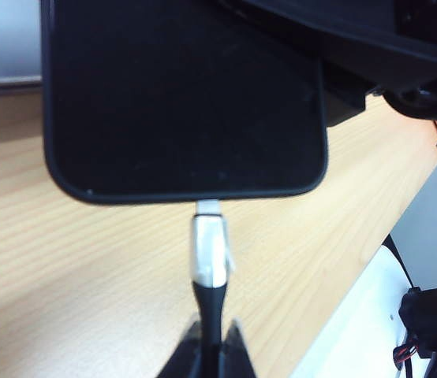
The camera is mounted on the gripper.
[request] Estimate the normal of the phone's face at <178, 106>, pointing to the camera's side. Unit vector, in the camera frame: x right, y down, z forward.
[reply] x=0.35, y=-0.04, z=-0.93
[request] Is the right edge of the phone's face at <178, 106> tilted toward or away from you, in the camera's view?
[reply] Away from me
